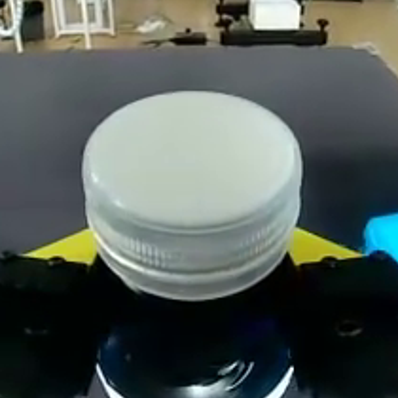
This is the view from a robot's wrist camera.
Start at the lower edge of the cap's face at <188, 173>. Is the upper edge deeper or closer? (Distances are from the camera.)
deeper

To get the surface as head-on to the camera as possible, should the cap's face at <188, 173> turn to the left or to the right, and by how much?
turn it right by 1 deg

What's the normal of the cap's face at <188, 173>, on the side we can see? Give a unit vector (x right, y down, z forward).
x=0.00, y=-0.55, z=-0.84

